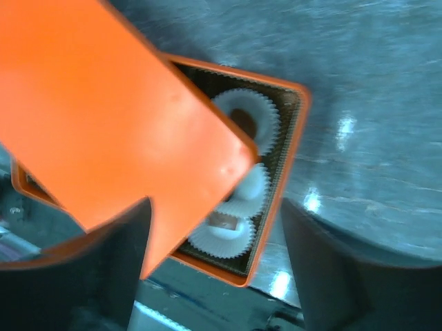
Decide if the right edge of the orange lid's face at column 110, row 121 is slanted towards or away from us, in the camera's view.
Towards.

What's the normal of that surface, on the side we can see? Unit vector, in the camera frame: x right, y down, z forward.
[-0.34, 0.23, -0.91]

